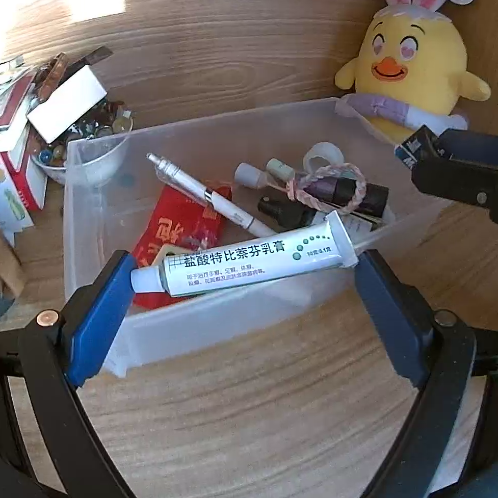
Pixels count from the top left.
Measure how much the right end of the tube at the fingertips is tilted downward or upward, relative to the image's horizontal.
11 deg upward

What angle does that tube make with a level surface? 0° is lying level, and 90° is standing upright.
2 deg

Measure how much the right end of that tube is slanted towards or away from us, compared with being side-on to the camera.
8 deg away from us

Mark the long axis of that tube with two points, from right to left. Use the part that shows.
(352, 239) and (131, 282)

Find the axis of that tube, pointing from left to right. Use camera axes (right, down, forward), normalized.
(0.97, -0.19, 0.15)

